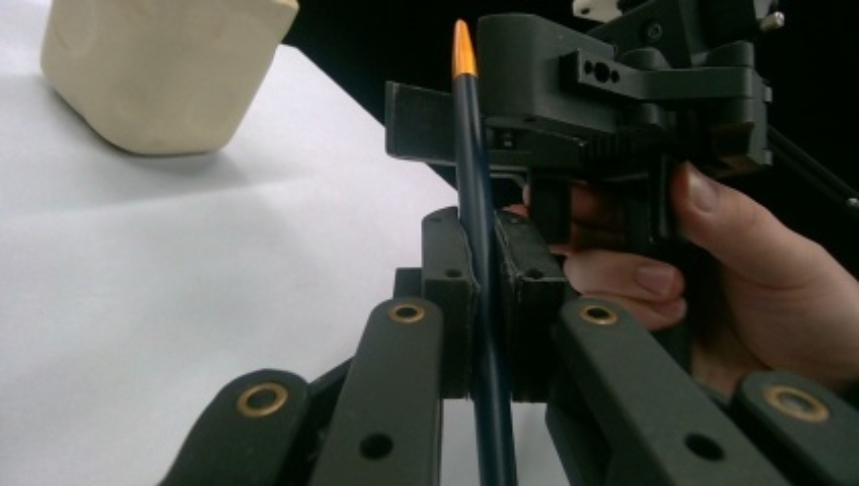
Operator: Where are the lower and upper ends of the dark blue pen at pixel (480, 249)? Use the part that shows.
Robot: (502, 485) and (458, 19)
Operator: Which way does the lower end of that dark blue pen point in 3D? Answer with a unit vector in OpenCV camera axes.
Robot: (0.05, 0.93, -0.36)
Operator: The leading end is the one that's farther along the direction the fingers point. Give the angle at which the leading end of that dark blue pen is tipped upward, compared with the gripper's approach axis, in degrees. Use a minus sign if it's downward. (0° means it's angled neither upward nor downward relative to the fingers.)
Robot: 52
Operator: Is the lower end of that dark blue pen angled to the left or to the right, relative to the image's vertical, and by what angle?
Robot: 5 deg to the right.
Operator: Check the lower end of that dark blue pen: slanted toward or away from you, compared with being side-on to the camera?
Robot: Toward me.
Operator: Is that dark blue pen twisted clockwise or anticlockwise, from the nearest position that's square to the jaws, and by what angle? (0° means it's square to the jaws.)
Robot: 3 deg anticlockwise.
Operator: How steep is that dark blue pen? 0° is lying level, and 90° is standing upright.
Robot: 27 deg.
